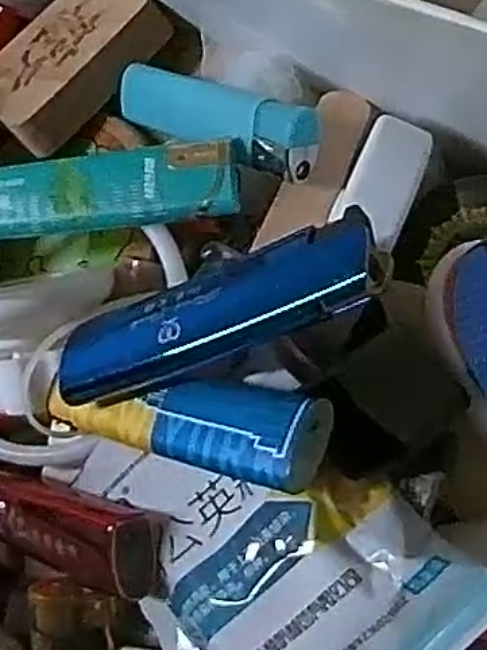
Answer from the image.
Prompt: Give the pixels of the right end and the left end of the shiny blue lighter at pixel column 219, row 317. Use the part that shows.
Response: column 380, row 242 and column 54, row 383

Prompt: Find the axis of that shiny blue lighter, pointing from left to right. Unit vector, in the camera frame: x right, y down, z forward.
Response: (0.81, -0.35, -0.47)

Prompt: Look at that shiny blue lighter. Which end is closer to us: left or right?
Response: the right end

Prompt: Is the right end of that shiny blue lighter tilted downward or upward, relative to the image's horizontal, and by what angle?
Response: 23° upward

